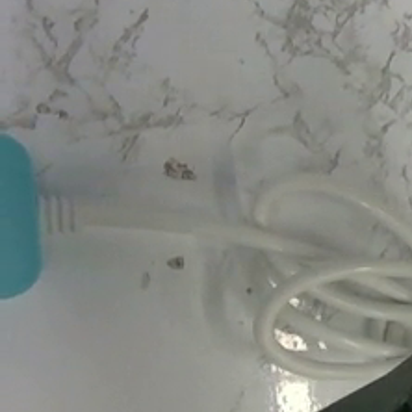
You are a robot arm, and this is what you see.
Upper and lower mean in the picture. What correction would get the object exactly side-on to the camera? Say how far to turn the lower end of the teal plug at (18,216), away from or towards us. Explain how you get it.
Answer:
Ends: lower (21,297); upper (15,135)
Axis, upper to lower (right, down, forward): [0.03, 1.00, -0.06]
Result: turn it away from us by 3°
